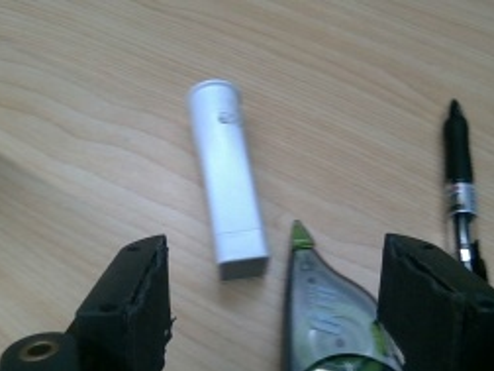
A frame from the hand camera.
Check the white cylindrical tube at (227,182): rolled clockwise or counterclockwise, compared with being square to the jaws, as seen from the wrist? CCW.
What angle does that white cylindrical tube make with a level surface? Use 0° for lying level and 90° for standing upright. 3°.
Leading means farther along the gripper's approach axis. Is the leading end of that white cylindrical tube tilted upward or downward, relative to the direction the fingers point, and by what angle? Up by 45°.
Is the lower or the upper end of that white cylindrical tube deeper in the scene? Upper.
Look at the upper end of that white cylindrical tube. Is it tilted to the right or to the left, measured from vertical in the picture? Left.
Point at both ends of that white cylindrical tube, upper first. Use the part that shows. (207,80) and (246,277)
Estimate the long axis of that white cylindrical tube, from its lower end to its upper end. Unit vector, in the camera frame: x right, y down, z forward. (-0.18, -0.82, 0.54)
